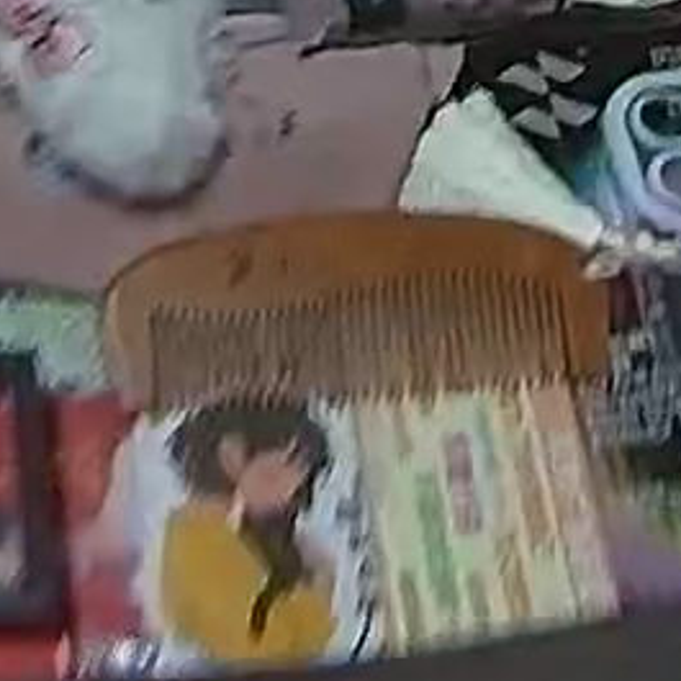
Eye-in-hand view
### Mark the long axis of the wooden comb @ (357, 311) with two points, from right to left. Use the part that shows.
(608, 294) and (106, 315)

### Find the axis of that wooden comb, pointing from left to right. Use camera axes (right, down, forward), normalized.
[0.99, -0.03, 0.15]

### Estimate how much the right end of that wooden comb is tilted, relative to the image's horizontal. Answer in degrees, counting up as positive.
2

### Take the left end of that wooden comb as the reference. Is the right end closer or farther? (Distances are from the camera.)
Farther

